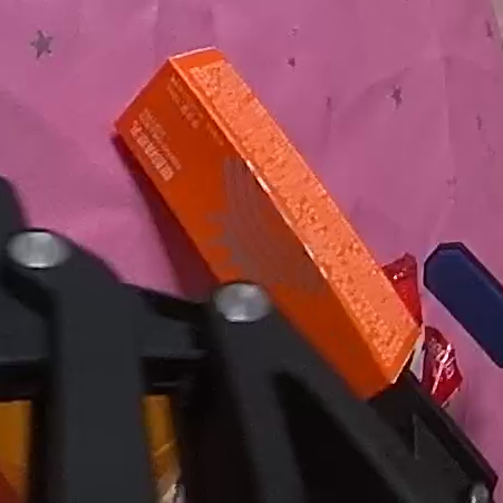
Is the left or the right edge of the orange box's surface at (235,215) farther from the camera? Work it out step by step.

Normal (right, down, forward): [-0.48, 0.33, -0.82]
Result: The left edge.

